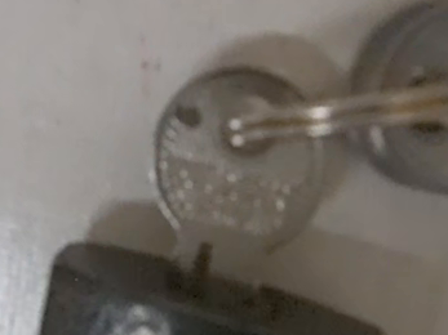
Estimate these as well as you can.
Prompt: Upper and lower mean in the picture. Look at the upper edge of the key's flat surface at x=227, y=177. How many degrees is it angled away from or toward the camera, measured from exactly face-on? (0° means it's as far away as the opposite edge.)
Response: 10° toward

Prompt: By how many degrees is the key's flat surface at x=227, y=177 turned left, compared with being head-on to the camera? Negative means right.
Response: 0

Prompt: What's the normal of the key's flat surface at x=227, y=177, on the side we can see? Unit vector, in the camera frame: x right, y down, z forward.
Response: x=0.00, y=0.17, z=-0.99

